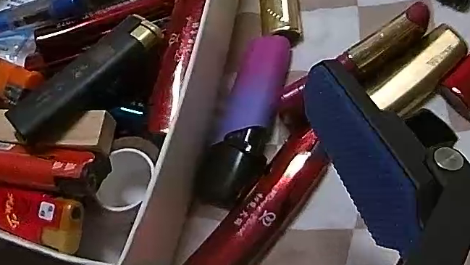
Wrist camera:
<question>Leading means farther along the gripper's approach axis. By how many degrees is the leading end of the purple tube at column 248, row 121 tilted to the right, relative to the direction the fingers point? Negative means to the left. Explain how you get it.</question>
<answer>Ends: upper column 274, row 33; lower column 218, row 206
Axis, lower to upper (right, down, forward): x=0.28, y=-0.89, z=0.36
Fingers: x=-0.23, y=-0.64, z=0.73
Result: 28</answer>
